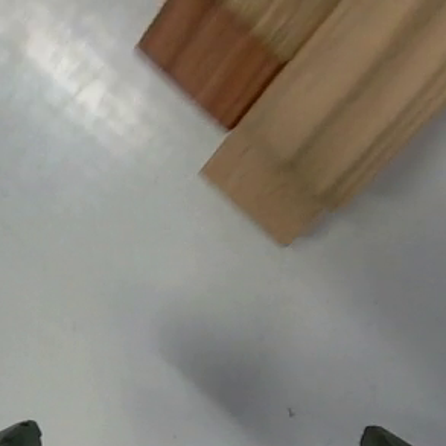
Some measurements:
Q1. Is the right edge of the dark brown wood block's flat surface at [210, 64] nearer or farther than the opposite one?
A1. Nearer

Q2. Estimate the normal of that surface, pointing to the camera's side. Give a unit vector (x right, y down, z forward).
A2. [-0.18, 0.30, -0.94]

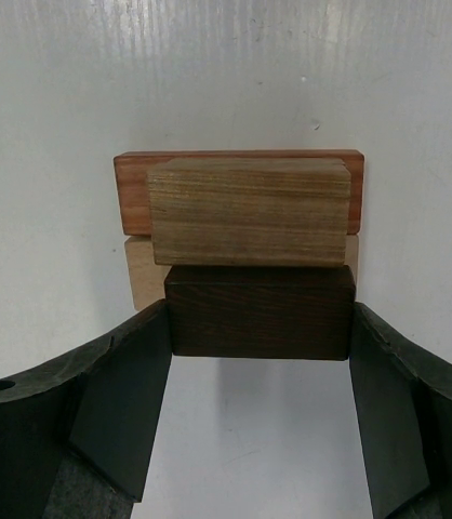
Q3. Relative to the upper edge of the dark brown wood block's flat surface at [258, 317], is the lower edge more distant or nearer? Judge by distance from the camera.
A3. More distant

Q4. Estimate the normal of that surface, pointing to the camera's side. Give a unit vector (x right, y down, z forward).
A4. [-0.17, 0.38, -0.91]

